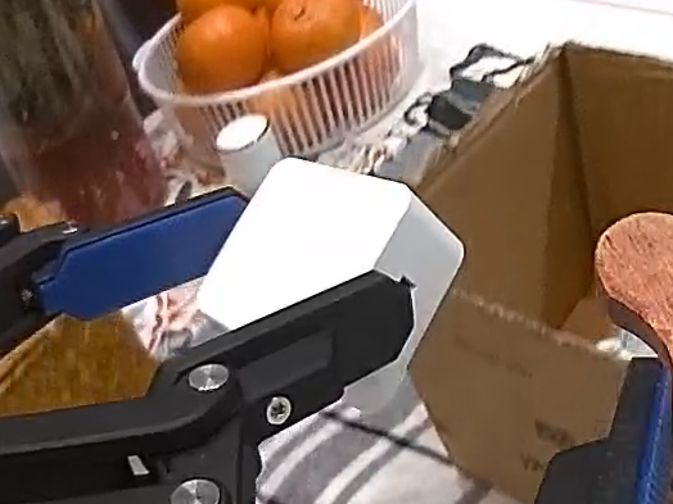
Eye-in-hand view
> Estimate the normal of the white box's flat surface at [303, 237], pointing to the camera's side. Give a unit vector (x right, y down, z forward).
[-0.61, -0.47, -0.64]
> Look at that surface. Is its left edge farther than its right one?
yes
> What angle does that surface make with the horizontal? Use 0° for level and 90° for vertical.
23°
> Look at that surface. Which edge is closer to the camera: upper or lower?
lower
